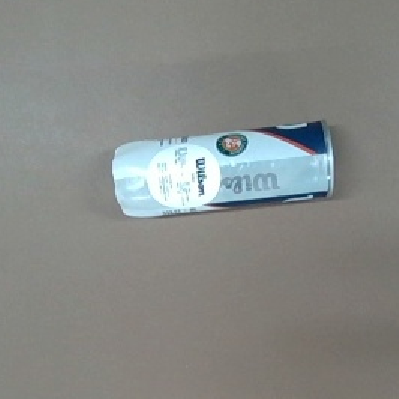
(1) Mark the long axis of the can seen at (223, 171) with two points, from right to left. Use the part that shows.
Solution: (334, 158) and (113, 184)
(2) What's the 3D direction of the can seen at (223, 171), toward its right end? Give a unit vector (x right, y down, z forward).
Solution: [0.99, -0.12, 0.02]
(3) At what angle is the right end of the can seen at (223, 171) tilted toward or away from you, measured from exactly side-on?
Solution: Away by 4 degrees.
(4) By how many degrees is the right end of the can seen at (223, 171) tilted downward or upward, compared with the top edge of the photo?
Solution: Up by 7 degrees.
